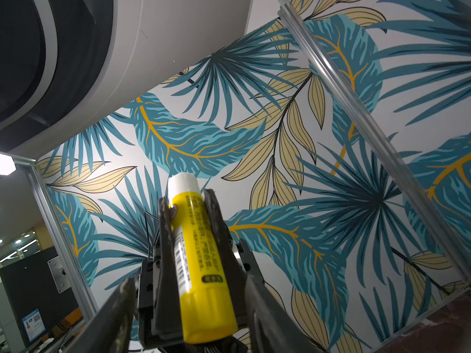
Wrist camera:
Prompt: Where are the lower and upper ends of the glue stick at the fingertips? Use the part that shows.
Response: (211,341) and (181,172)

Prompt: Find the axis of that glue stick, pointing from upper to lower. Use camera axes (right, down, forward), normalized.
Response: x=0.32, y=0.65, z=-0.69

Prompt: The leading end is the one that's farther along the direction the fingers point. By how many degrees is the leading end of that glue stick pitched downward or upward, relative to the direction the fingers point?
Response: upward by 14 degrees

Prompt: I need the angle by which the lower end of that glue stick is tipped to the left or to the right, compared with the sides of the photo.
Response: to the right by 10 degrees

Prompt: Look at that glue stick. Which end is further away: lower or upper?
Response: the upper end

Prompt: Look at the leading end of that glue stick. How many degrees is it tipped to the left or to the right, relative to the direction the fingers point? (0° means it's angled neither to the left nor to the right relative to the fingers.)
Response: to the left by 10 degrees

